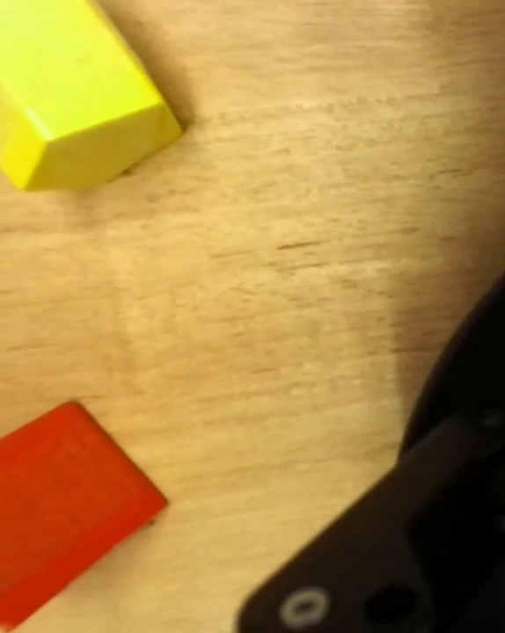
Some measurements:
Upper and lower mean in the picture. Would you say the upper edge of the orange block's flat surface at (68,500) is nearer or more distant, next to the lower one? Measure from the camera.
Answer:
More distant.
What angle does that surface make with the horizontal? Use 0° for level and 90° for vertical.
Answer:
62 degrees.
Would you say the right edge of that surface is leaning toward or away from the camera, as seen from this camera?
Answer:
Away.
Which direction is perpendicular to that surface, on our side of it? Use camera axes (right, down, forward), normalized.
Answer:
x=0.51, y=-0.43, z=-0.75
